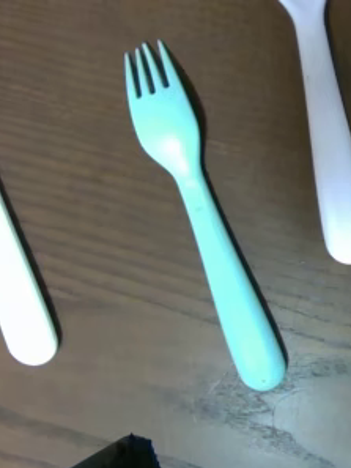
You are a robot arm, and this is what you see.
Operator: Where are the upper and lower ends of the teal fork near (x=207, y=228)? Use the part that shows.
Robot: (x=136, y=46) and (x=271, y=388)
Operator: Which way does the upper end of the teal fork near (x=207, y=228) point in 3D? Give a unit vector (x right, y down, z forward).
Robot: x=-0.35, y=-0.93, z=0.03
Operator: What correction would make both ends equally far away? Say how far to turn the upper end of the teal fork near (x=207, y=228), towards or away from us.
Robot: turn it 1° towards us
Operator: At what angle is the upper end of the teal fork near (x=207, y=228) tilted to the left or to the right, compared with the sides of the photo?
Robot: 22° left
